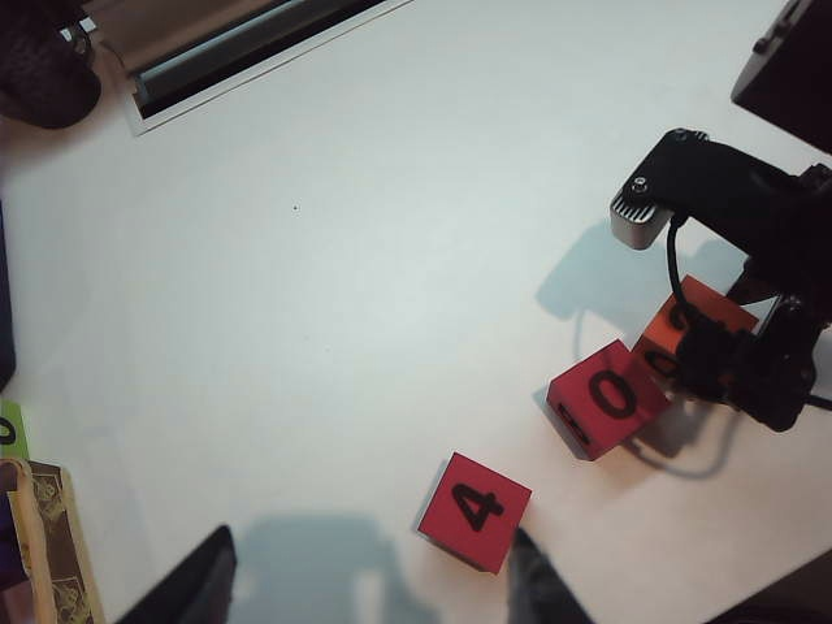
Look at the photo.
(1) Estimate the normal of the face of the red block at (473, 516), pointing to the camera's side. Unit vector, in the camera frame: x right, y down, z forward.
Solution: [-0.15, -0.37, -0.92]
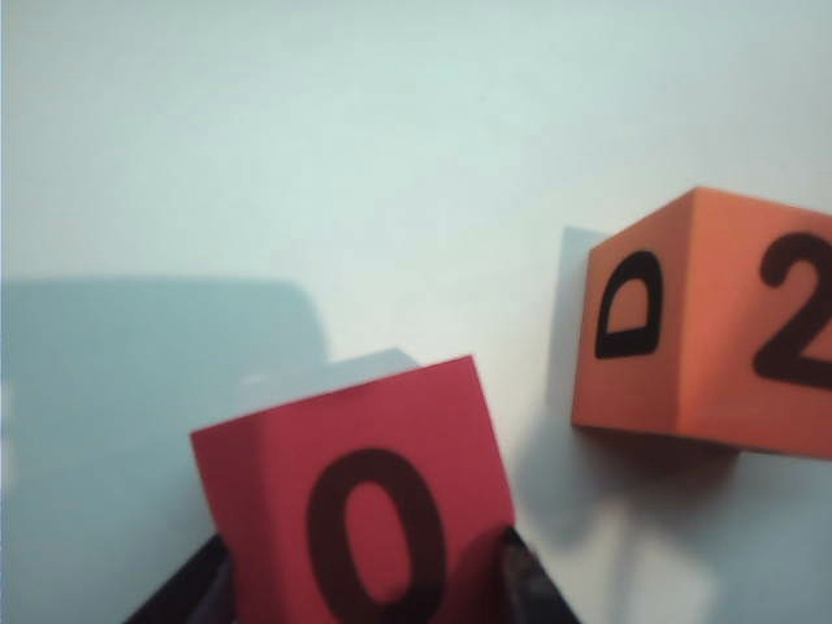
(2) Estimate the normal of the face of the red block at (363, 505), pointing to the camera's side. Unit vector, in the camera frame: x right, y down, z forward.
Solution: [0.17, -0.17, -0.97]
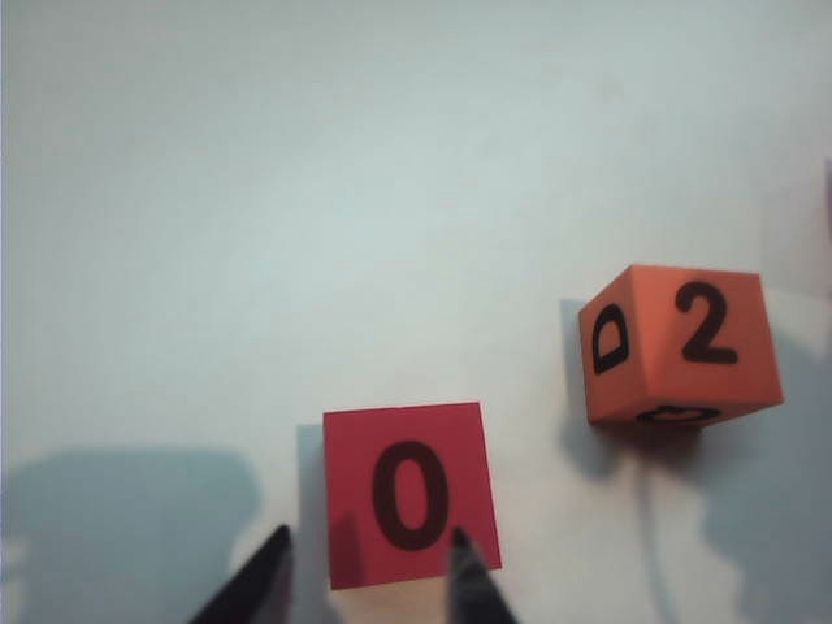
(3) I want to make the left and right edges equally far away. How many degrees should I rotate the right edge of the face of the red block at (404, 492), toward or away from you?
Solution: Turn it toward me by 6 degrees.
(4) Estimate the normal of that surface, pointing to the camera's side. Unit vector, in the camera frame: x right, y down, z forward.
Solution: [0.12, -0.36, -0.93]
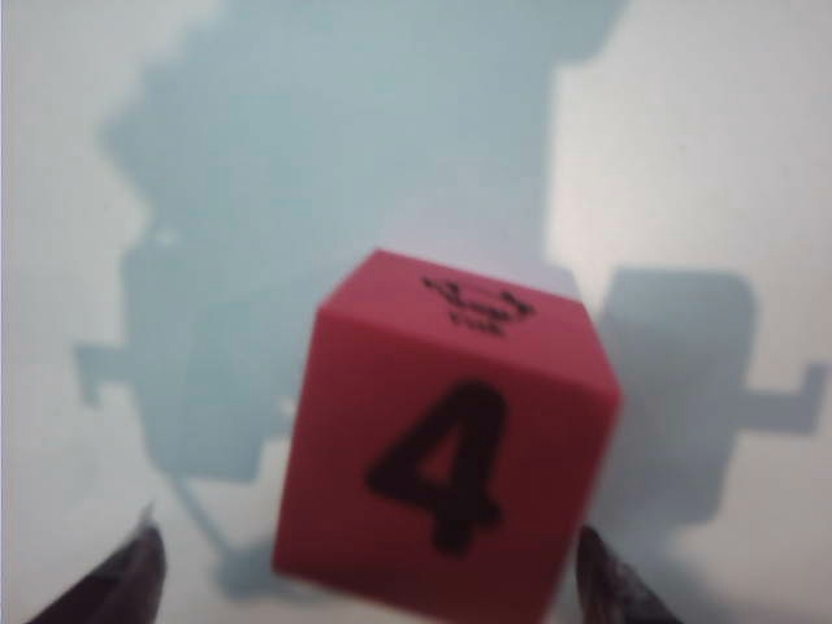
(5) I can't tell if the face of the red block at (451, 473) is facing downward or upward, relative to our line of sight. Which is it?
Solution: Down.
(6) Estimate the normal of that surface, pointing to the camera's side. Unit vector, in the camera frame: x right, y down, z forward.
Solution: [-0.15, 0.26, -0.95]
